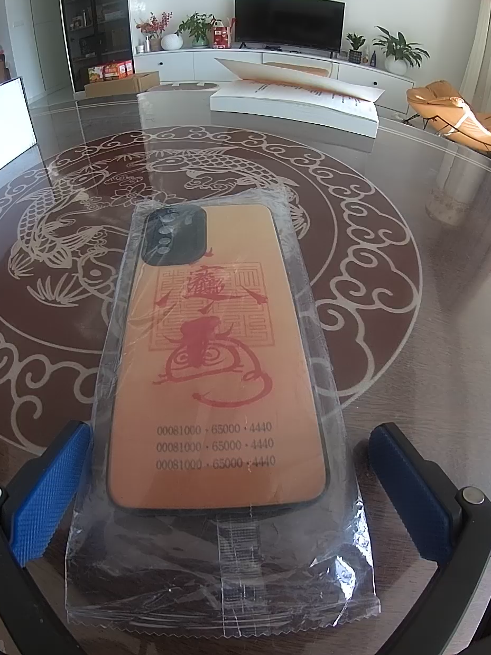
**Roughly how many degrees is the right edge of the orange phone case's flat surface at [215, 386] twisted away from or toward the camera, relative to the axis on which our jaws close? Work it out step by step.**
Normal (right, down, forward): x=0.03, y=-0.59, z=-0.80
Line between the fingertips: x=1.00, y=0.00, z=0.05
Result: 1° toward the camera.

